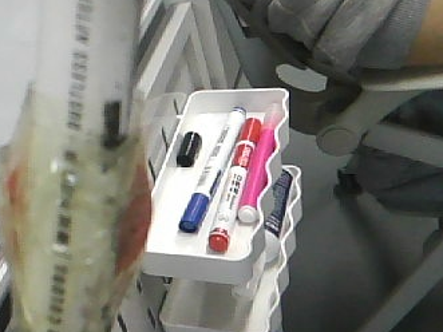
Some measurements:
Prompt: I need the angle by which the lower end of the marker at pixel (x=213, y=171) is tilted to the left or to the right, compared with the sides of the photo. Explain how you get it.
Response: Ends: lower (x=185, y=232); upper (x=241, y=108)
Result: 24° left

